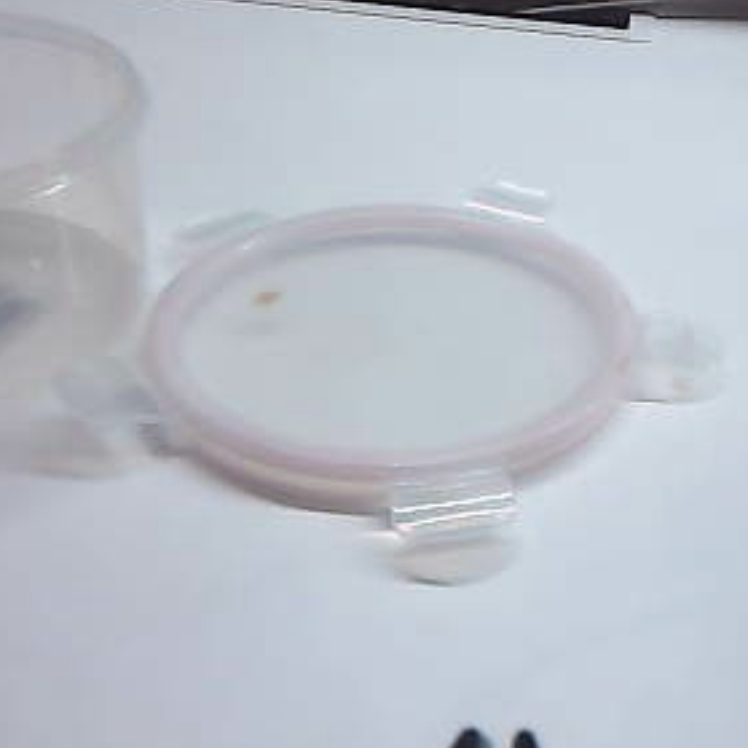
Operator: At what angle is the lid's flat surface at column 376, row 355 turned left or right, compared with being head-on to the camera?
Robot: 2 deg left
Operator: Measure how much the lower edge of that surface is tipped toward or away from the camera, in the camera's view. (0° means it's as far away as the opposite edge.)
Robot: 56 deg toward
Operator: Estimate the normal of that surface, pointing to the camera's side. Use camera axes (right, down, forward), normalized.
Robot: x=-0.02, y=-0.82, z=-0.57
